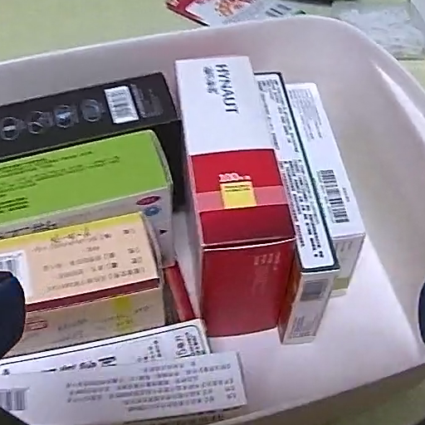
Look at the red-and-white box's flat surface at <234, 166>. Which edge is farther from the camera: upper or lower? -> upper
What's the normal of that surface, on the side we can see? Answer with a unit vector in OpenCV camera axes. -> [0.03, -0.57, -0.82]
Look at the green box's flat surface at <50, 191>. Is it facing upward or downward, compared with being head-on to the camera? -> up
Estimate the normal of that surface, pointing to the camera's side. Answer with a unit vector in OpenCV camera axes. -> [0.04, -0.55, -0.84]
